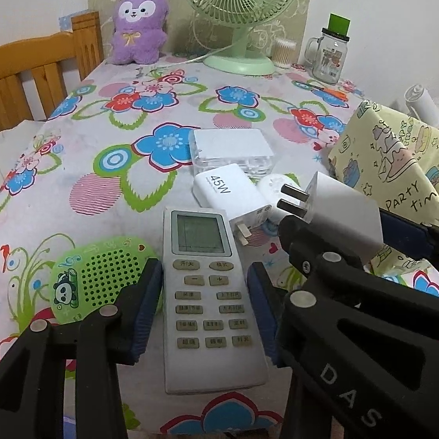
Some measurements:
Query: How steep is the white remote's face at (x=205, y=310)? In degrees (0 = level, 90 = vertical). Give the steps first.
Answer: Normal (right, down, forward): (0.14, -0.65, -0.74)
Up: (0.11, -0.59, -0.80)
Result: 5°
